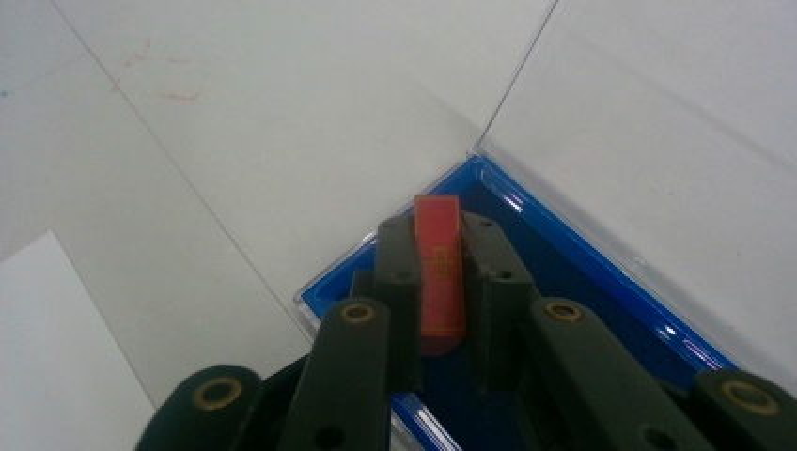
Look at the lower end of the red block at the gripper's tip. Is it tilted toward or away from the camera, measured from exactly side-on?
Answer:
toward
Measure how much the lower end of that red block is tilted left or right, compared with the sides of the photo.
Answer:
right by 5 degrees
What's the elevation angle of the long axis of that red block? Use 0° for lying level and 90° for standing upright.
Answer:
4 degrees
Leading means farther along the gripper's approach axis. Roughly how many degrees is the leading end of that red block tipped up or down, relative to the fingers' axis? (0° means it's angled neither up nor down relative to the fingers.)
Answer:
up by 43 degrees
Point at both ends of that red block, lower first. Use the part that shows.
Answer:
(448, 354) and (435, 195)
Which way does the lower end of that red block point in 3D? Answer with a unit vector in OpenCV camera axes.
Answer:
[0.03, 0.87, -0.49]
